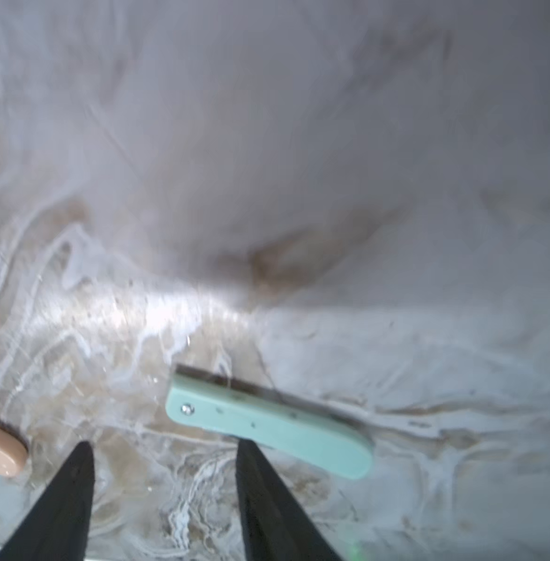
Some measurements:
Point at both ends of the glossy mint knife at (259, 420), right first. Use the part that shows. (372, 458) and (167, 389)
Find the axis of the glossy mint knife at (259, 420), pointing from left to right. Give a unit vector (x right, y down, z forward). (0.93, 0.28, 0.25)
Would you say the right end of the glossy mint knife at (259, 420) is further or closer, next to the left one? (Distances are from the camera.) further
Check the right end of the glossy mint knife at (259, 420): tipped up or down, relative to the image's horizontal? down
